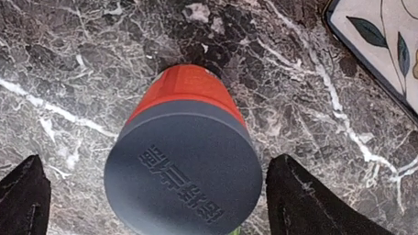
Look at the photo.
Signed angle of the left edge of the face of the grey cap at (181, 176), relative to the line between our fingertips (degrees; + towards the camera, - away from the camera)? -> -5
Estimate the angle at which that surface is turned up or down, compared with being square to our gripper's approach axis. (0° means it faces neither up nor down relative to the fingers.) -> 27° up
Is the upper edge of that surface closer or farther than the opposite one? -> closer
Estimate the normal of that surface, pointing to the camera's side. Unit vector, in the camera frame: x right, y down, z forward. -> x=0.06, y=0.30, z=-0.95
